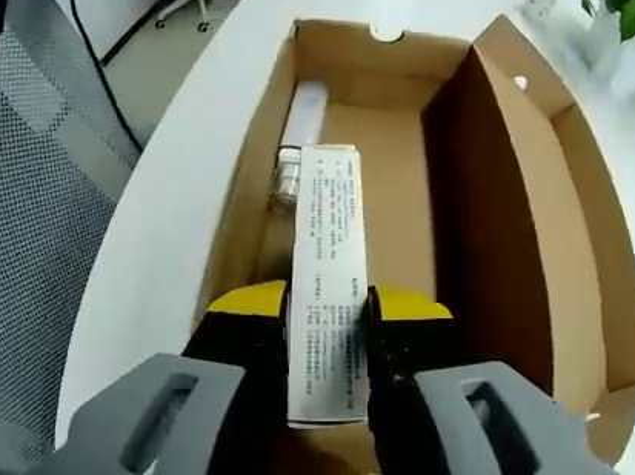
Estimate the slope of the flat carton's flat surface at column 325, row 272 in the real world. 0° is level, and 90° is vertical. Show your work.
Normal (right, down, forward): [0.08, -0.40, -0.91]
Up: [0.04, -0.39, -0.92]
Result: 2°

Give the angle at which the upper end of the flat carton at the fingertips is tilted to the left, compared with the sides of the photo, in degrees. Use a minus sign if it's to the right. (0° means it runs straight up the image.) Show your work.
Ends: upper column 326, row 145; lower column 330, row 429
Result: 1

